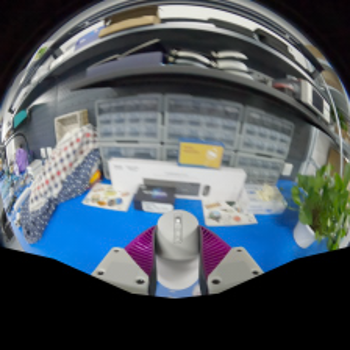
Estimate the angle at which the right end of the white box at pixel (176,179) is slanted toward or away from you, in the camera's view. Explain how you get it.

Ends: right (244,187); left (107,170)
Axis, left to right (right, down, forward): [0.99, 0.12, -0.02]
Result: Toward by 1°.

